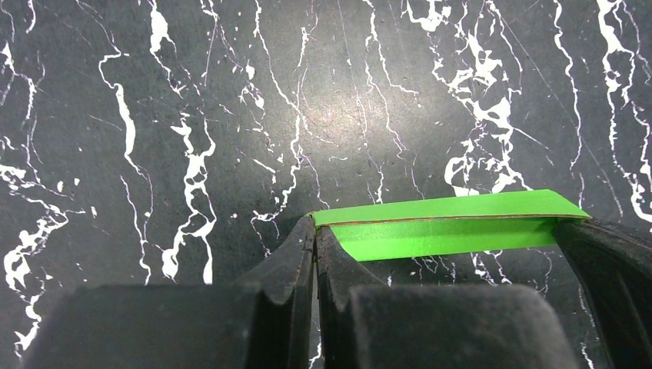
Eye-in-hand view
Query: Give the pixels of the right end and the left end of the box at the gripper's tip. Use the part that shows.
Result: column 589, row 212 and column 313, row 240
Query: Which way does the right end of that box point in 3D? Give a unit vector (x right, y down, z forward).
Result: [0.99, -0.09, 0.05]
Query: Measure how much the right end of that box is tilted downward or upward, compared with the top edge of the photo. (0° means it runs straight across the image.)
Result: Upward by 6°
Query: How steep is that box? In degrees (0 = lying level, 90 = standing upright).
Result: 1°
